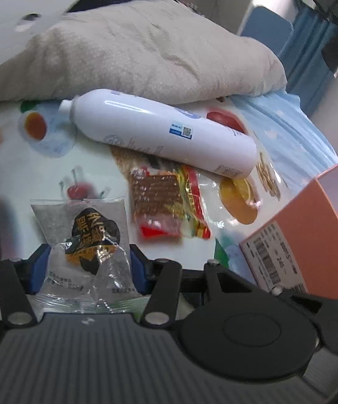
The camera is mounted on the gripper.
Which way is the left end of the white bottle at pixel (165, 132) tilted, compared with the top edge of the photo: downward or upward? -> up
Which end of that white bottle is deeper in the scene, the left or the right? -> right
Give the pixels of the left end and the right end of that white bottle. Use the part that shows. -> (70, 107) and (255, 167)
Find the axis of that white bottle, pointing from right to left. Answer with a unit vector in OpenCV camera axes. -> [-0.90, -0.24, -0.36]
